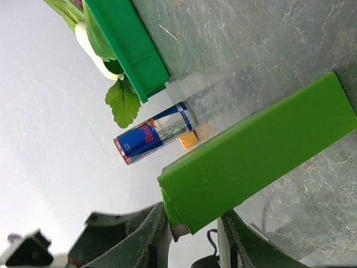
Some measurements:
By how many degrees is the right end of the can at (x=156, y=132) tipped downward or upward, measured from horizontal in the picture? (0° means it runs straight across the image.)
28° up.
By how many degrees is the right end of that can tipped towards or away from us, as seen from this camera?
2° away.
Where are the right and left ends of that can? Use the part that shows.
(x=192, y=113) and (x=119, y=152)
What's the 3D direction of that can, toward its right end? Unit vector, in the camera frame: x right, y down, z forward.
x=0.88, y=-0.47, z=0.09
